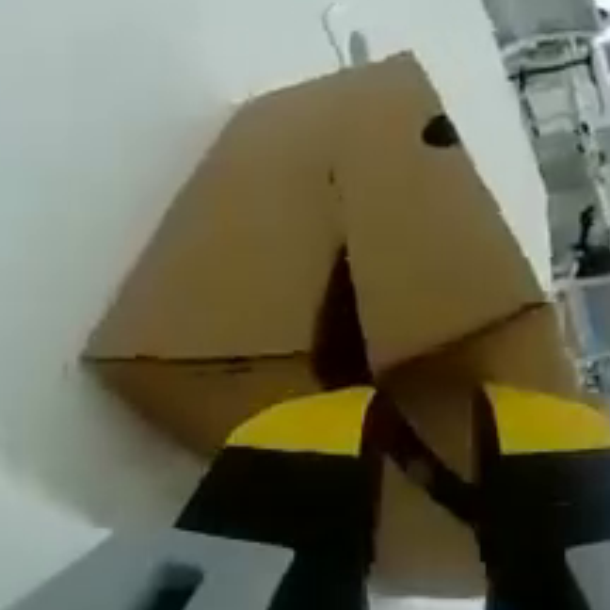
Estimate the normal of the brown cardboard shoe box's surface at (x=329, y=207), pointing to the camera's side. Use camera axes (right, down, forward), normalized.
(-0.50, -0.63, -0.60)
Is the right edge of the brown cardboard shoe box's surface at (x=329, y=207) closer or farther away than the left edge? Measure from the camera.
closer
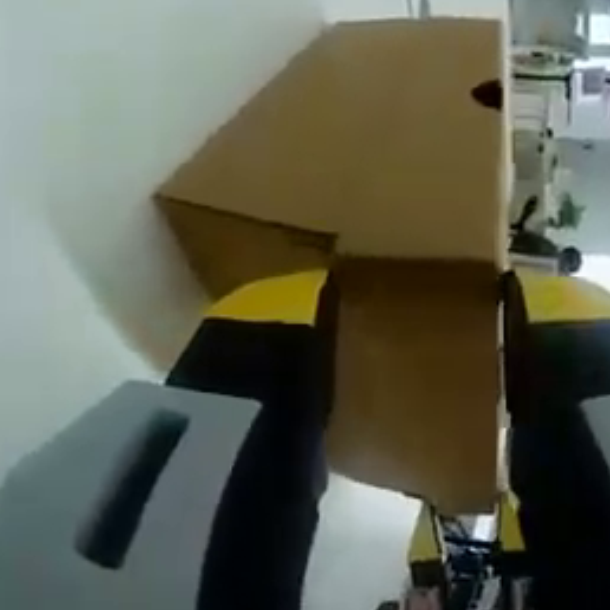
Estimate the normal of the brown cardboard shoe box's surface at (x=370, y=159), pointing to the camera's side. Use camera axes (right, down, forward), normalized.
(-0.31, -0.61, -0.73)
